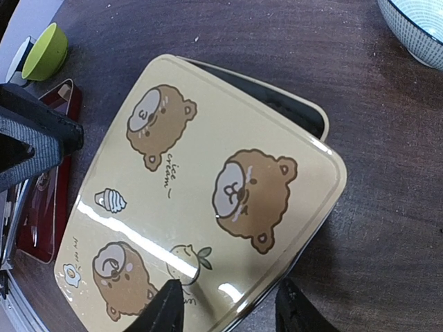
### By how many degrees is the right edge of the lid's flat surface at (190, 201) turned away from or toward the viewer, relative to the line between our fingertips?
Toward by 19°

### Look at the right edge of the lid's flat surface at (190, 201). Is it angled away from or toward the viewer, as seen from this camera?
Toward

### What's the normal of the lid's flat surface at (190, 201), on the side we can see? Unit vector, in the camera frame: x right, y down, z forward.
[-0.36, -0.11, -0.93]

